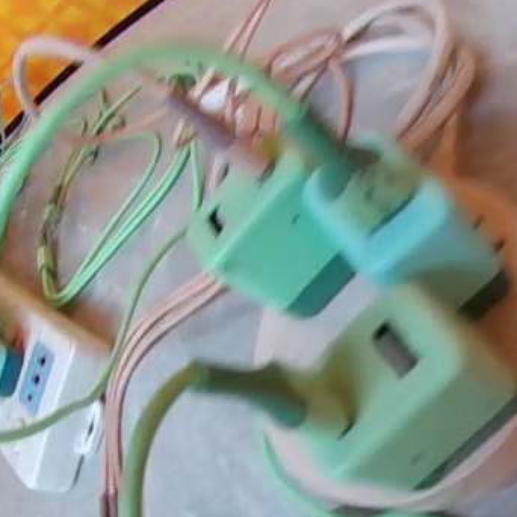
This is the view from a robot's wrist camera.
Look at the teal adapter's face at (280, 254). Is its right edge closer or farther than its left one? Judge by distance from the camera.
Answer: farther
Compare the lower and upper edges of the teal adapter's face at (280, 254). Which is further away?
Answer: the lower edge
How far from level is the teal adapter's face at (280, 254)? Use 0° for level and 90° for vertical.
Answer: 77°
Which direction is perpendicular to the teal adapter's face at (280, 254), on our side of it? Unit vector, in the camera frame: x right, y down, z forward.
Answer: (0.10, 0.61, -0.79)
